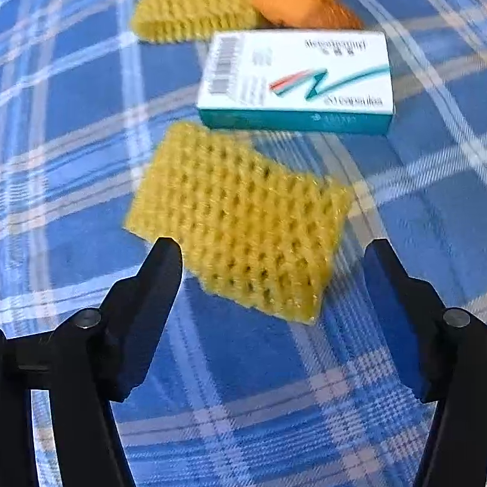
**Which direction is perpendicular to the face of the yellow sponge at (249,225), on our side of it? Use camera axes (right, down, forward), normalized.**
[-0.14, -0.12, -0.98]

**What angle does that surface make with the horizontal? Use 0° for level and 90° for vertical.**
8°.

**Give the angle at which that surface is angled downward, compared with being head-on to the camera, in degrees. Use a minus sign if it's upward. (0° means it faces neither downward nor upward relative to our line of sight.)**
-10

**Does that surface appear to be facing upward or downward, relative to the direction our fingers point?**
Up.

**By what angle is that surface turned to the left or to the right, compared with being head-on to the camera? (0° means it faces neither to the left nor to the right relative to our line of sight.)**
7° left.

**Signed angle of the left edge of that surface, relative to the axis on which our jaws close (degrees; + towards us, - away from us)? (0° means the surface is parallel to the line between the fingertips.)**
-4

